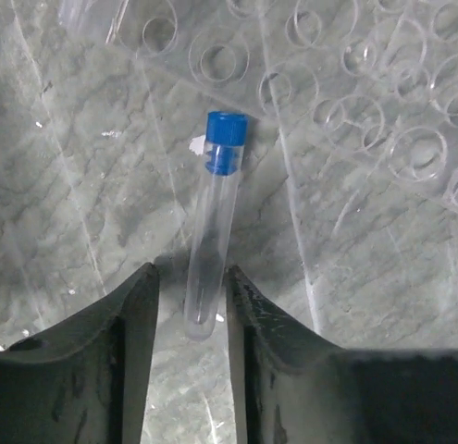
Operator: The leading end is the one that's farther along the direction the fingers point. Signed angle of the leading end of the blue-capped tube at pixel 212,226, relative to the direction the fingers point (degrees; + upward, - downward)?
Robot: 62
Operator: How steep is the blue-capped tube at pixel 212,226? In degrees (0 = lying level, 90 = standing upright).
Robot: 3°
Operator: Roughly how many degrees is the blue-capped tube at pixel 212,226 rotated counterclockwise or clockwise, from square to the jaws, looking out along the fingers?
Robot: clockwise by 7°
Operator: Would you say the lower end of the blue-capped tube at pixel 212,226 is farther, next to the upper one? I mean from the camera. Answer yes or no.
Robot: yes
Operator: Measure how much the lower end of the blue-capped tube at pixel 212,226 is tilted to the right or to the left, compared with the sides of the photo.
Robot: to the left by 8°
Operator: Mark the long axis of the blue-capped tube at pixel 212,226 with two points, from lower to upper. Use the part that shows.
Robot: 196,340 and 228,112
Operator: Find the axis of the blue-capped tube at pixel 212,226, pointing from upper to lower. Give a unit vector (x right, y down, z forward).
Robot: x=-0.14, y=0.91, z=0.38
